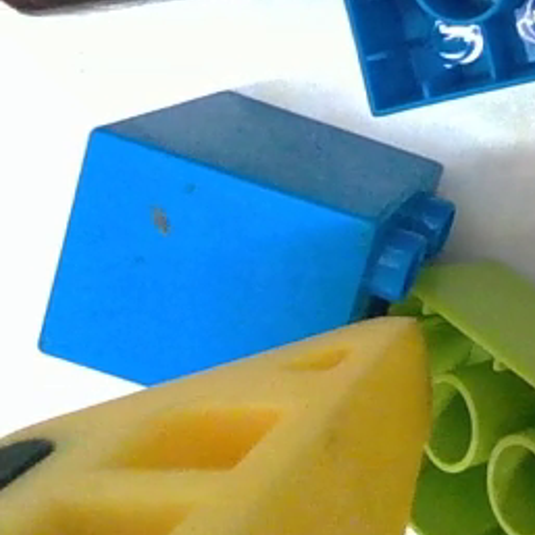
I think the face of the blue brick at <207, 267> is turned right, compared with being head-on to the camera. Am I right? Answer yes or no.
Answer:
No.
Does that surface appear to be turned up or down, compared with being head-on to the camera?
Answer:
Down.
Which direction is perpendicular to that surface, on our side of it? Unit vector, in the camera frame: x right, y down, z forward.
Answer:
[-0.44, 0.30, -0.85]
